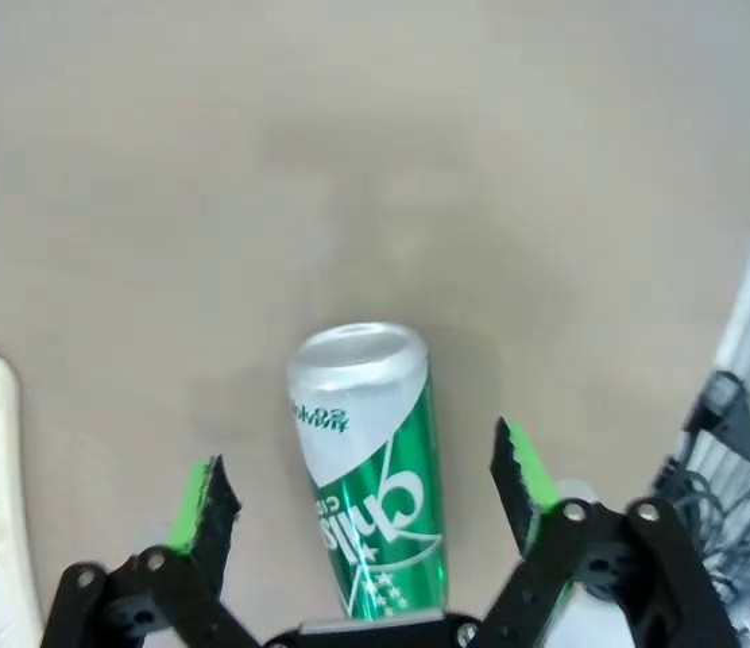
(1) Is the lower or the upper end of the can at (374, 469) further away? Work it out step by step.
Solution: Ends: lower (395, 615); upper (351, 324)
Axis, upper to lower (right, down, forward): [0.14, 0.96, 0.22]
Result: The lower end.
